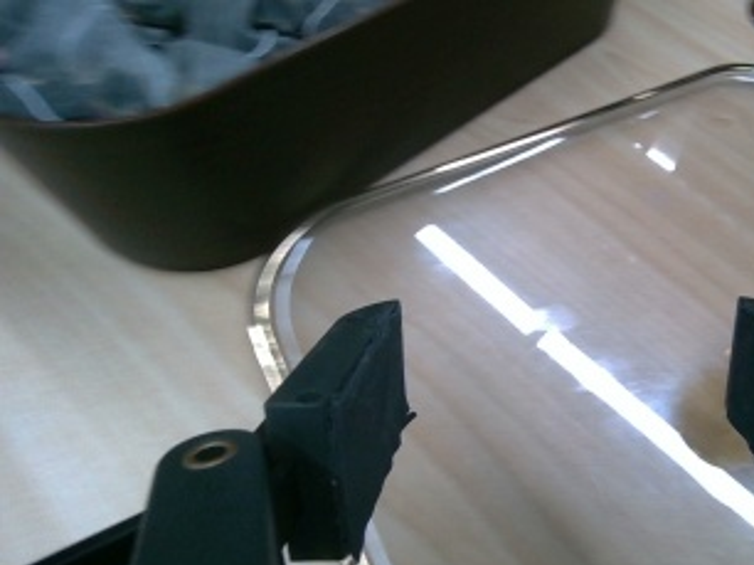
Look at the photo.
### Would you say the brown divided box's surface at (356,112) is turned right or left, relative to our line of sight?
Right

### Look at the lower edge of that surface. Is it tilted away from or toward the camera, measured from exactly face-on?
Away

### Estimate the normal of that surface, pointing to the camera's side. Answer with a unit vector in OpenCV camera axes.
x=0.63, y=0.63, z=-0.46

